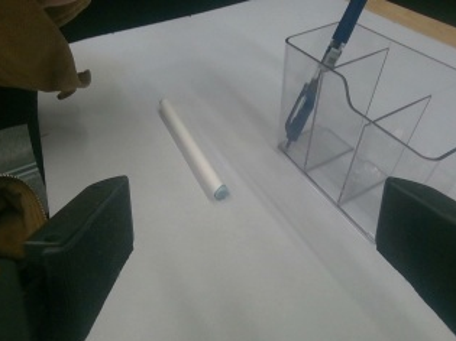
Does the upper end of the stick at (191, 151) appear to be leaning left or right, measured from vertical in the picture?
Left
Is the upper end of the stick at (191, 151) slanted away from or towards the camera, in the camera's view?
Away
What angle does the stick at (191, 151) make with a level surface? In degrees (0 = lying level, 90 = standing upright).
0°
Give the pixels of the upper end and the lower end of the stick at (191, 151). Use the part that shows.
(160, 101) and (221, 200)
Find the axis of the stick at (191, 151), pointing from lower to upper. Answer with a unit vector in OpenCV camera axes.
[-0.44, -0.64, 0.63]
